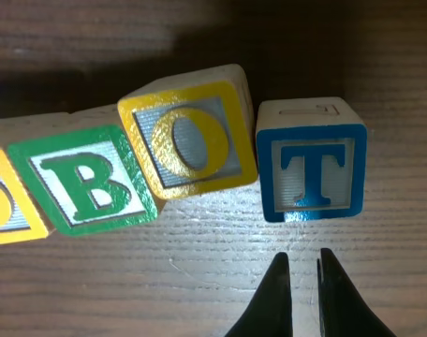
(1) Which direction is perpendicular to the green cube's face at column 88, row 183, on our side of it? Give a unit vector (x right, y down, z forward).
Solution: (-0.16, 0.41, -0.90)
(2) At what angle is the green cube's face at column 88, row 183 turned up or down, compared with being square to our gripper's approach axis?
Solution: 0°.
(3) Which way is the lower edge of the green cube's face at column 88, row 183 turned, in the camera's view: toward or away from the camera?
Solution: Away from the camera.
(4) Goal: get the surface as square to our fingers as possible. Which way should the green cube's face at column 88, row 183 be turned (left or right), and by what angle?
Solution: Turn it 5° left.
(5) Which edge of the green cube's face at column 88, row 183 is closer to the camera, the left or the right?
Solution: The right edge.
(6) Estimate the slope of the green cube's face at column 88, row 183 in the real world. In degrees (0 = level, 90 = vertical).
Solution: 1°.
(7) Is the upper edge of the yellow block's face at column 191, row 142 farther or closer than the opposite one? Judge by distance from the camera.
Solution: Closer.
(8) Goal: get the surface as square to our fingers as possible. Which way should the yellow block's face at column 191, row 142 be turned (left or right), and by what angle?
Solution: Turn it 5° left.
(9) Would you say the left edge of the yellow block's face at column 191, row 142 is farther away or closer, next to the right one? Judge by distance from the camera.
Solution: Farther away.
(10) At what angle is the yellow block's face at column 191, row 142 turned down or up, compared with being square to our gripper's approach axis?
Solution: 0°.
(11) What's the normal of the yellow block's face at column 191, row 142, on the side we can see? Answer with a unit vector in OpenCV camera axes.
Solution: (-0.16, 0.41, -0.90)
